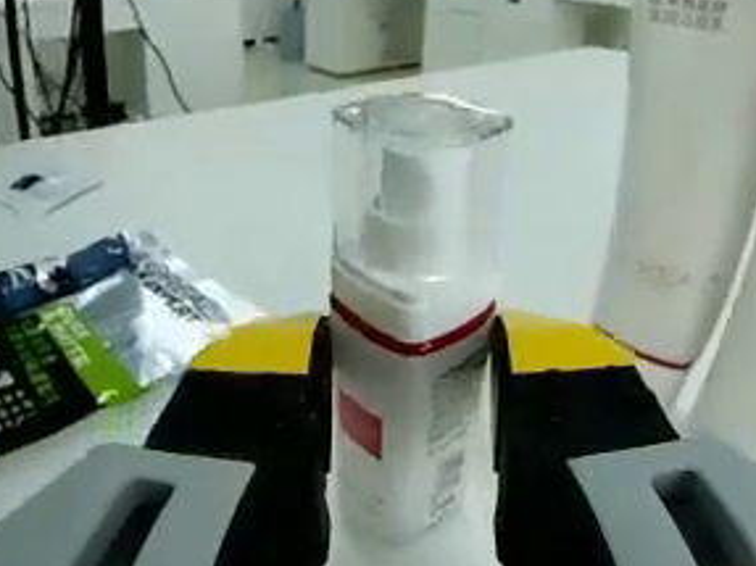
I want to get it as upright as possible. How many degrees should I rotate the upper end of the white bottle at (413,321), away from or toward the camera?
Turn it 4° toward the camera

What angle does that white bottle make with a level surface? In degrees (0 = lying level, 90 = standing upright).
86°

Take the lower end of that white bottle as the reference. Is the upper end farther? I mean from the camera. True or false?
False

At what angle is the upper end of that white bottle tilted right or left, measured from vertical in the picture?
4° right

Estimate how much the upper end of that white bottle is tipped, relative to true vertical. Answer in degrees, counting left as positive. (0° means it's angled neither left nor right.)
-1

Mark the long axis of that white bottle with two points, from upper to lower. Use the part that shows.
(428,95) and (395,541)

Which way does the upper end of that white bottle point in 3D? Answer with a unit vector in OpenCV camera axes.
(0.04, -0.88, -0.48)

